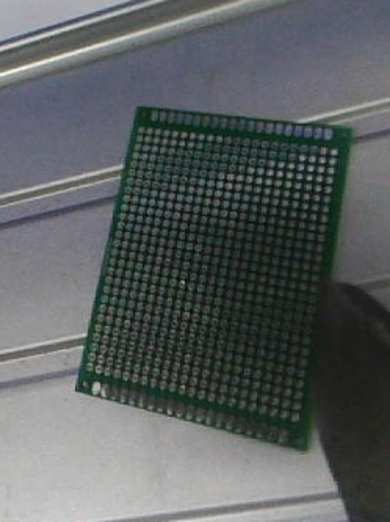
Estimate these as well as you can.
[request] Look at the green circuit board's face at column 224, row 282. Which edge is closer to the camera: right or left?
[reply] Right.
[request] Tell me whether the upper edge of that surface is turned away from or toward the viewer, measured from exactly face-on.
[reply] Away.
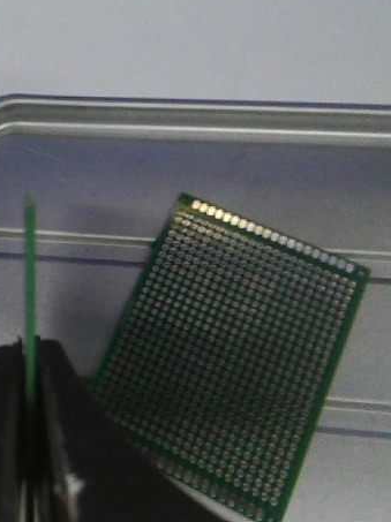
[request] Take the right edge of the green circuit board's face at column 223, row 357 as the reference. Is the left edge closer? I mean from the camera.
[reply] Yep.
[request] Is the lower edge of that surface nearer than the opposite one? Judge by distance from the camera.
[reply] Yep.
